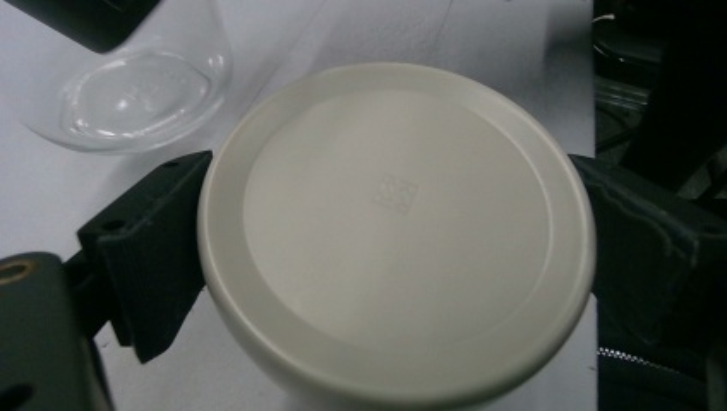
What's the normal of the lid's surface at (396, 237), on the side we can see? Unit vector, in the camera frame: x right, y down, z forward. [0.01, -0.46, -0.89]
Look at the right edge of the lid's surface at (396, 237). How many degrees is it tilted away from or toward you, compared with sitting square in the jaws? away from me by 1°
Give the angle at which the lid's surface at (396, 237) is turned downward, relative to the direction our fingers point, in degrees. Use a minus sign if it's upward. -45
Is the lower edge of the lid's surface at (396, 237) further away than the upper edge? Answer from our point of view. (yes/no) no
